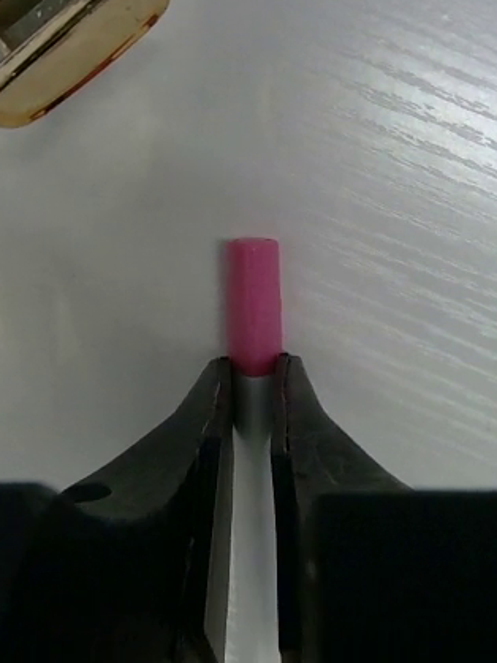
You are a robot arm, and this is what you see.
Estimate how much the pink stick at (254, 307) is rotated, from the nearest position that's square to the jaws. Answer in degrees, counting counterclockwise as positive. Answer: 1
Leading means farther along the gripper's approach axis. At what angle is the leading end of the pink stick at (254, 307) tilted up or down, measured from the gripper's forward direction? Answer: 47 degrees up
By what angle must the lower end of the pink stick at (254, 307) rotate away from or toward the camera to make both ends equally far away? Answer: Turn it 8 degrees toward the camera
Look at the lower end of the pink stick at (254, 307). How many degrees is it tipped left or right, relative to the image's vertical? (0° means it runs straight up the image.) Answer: 2 degrees right
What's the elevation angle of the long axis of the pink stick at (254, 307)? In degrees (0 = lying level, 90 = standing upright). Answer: 3 degrees
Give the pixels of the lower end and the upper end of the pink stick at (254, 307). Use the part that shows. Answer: (256, 375) and (252, 239)
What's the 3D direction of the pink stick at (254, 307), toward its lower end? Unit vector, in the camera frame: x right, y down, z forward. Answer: (0.03, 0.98, 0.18)
